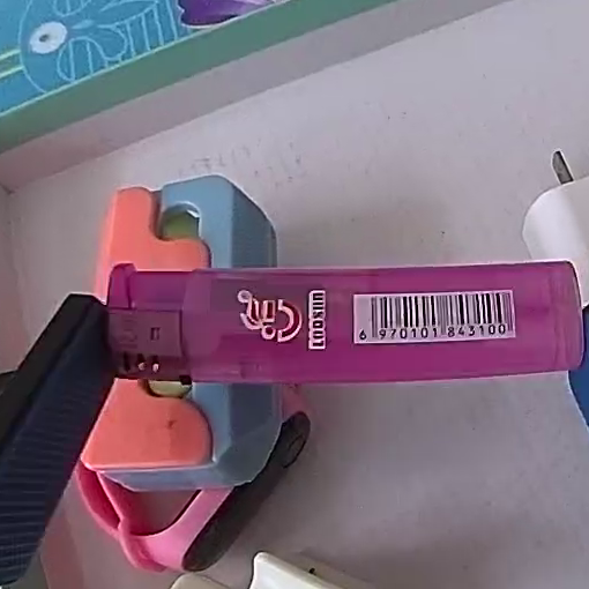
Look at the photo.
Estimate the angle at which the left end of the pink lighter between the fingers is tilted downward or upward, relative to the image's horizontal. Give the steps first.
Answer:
Ends: left x=94, y=326; right x=583, y=313
Result: down by 2 degrees
